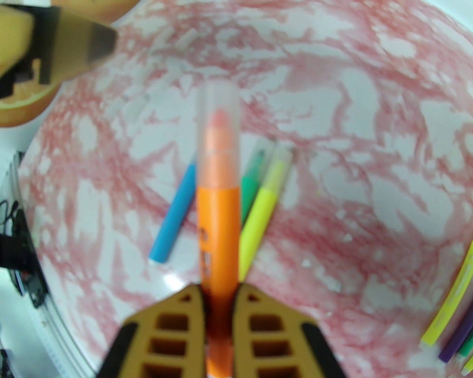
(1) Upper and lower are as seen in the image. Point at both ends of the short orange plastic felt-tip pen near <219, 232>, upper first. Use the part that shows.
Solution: <219, 80> and <220, 377>
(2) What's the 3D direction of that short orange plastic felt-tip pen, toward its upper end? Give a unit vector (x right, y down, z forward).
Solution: (0.01, -0.99, -0.11)
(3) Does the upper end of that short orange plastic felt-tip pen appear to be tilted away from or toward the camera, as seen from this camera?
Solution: Toward the camera.
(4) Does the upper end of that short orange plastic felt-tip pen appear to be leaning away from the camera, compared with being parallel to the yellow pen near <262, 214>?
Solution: No.
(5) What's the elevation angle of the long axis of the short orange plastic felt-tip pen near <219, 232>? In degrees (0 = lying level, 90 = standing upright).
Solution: 21°.
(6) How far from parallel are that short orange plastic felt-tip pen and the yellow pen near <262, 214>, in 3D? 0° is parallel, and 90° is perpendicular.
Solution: 28°.
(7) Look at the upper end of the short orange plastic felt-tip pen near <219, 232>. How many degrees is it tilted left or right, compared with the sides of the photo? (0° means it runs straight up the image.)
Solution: 0°.
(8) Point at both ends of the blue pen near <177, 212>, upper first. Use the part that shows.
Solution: <197, 162> and <157, 262>
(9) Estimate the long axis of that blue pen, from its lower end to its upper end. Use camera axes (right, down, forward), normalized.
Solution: (0.37, -0.92, 0.12)
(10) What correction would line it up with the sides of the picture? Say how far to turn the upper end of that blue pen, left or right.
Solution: Turn it left by 22°.
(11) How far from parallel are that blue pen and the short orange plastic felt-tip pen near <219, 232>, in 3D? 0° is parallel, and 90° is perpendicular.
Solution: 25°.
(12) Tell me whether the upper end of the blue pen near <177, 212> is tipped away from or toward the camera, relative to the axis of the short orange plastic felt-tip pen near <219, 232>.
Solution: Away from the camera.
